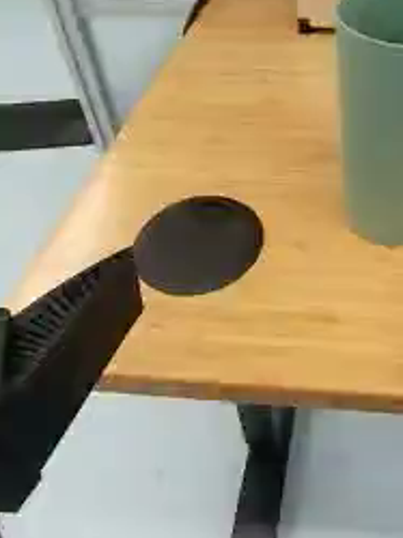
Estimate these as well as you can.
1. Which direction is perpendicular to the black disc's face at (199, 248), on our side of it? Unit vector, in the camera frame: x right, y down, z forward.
[-0.19, -0.62, -0.76]
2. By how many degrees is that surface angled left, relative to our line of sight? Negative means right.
14
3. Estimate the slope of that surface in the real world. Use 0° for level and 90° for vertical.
1 degree
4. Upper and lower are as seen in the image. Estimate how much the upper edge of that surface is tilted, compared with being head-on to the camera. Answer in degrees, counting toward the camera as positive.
-41
